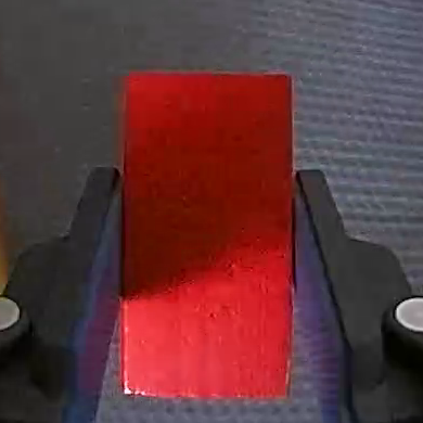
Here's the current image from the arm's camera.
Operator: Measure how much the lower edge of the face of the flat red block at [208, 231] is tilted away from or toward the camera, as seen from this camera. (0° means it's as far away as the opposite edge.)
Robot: 9° away
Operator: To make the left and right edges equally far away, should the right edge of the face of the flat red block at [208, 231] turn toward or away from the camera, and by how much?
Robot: turn it 1° away from the camera
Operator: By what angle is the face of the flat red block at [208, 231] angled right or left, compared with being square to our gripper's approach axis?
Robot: 2° left
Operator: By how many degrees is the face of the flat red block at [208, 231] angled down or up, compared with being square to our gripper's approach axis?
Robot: 26° up
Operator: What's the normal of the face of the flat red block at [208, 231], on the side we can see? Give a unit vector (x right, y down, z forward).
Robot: (-0.02, 0.13, -0.99)
